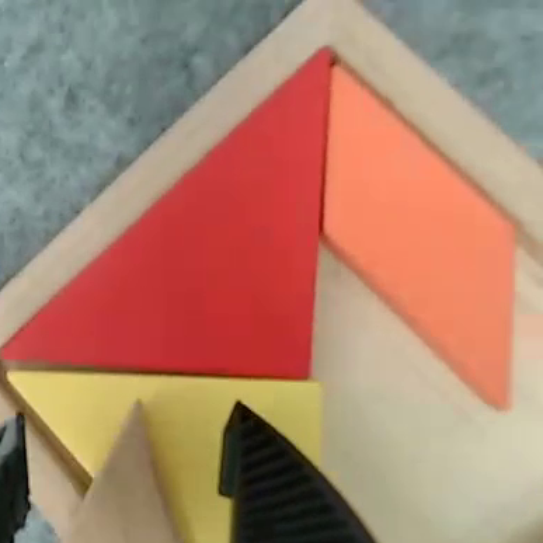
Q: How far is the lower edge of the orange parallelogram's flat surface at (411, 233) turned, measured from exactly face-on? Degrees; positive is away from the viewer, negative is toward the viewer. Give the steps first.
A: Normal (right, down, forward): [0.08, -0.10, -0.99]
Result: -9
